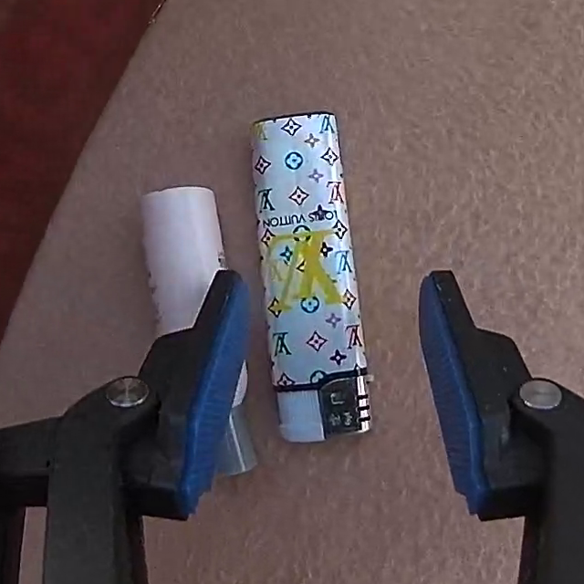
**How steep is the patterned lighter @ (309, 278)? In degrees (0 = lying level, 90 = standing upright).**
1°.

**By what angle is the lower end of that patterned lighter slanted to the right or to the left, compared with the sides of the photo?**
To the right by 6°.

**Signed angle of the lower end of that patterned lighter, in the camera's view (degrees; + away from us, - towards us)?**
-3

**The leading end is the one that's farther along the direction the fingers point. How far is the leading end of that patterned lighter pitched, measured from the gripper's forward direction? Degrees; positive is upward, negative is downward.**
58

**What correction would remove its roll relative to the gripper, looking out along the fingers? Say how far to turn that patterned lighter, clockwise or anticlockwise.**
Turn it clockwise by 8°.

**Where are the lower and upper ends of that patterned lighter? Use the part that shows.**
(329, 440) and (292, 115)

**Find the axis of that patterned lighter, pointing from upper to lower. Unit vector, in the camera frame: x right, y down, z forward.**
x=0.10, y=0.99, z=-0.03

